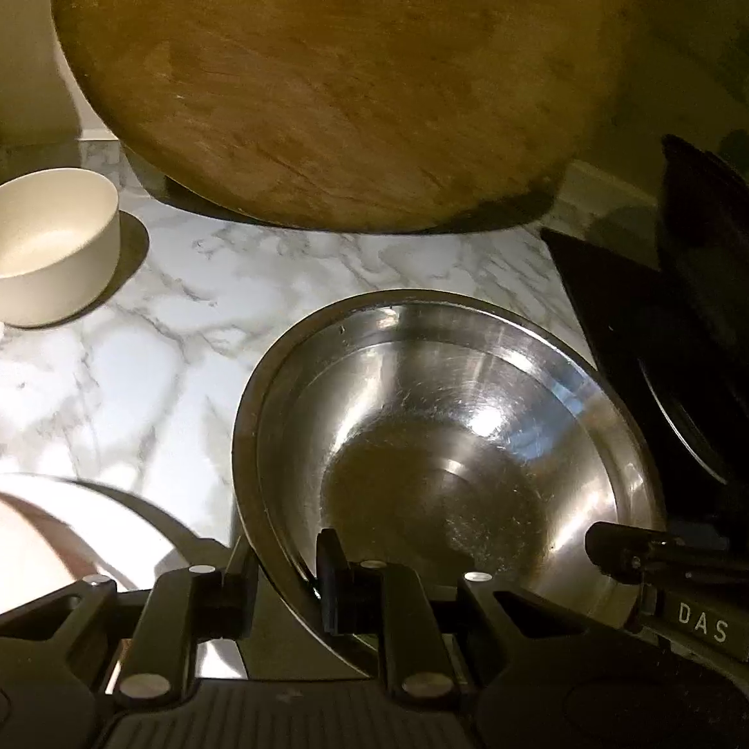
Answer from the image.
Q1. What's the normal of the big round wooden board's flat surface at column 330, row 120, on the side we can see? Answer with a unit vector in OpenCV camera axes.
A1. x=0.20, y=0.84, z=-0.50

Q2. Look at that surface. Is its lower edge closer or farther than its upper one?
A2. farther

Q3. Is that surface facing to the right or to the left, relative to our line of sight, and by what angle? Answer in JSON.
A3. {"direction": "right", "degrees": 12}

